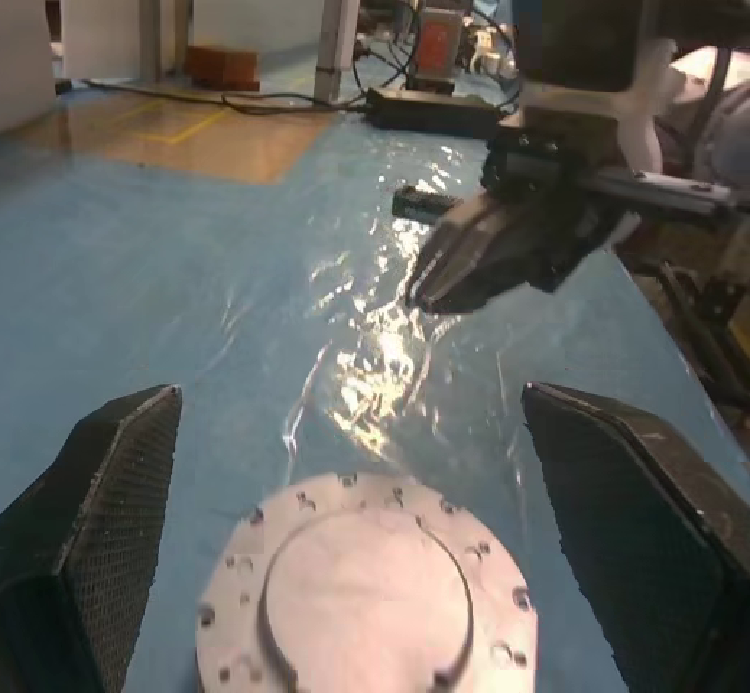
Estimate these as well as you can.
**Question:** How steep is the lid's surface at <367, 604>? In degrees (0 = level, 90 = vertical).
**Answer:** 5°

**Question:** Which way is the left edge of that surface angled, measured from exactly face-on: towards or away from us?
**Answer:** towards

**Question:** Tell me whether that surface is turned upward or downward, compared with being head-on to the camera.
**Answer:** up

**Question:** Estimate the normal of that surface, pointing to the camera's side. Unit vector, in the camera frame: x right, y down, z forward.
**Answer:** (0.13, -0.80, -0.58)

